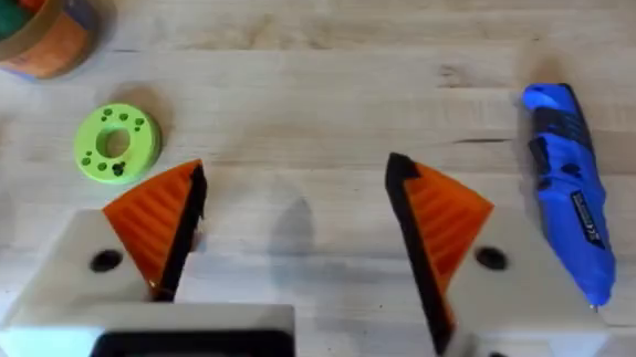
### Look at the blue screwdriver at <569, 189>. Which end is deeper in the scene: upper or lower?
upper

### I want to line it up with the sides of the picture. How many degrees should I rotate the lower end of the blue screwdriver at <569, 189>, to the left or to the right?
turn it left by 13°

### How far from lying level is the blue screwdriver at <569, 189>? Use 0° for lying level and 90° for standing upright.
3°

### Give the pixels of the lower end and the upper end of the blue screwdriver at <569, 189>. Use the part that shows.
<595, 307> and <545, 81>

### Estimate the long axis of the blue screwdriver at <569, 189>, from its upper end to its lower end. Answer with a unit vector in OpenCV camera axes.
x=0.04, y=0.97, z=-0.22

